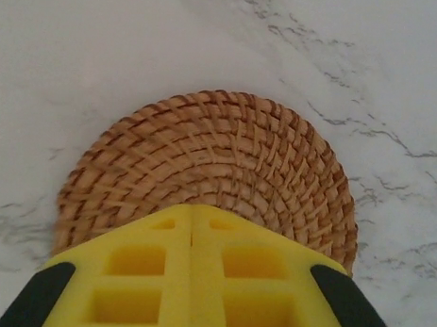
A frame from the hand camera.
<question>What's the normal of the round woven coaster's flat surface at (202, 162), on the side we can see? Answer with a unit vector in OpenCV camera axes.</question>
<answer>[0.32, 0.11, -0.94]</answer>
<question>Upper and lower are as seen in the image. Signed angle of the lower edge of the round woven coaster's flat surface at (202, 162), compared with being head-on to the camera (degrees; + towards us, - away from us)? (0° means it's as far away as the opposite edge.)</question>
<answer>-7</answer>
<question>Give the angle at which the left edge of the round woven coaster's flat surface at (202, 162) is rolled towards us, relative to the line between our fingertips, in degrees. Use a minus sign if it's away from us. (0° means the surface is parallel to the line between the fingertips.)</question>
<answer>15</answer>
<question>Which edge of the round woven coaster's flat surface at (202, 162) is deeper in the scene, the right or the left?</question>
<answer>The right edge.</answer>
